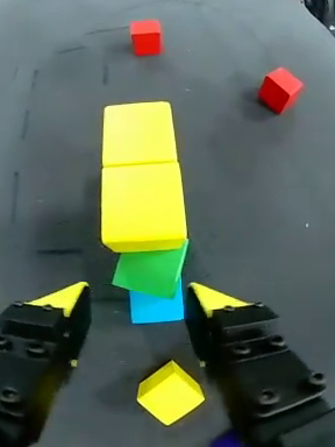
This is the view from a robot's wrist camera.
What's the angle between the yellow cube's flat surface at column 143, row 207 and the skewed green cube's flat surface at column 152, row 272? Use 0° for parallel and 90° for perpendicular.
2 degrees
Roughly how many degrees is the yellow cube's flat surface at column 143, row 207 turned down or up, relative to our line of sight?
18 degrees up
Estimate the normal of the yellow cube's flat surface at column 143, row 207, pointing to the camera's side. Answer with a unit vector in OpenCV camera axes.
[0.04, -0.25, -0.97]
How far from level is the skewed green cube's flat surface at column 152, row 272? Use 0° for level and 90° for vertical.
2 degrees
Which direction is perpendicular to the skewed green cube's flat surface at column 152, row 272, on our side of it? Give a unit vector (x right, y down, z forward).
[0.01, -0.23, -0.97]
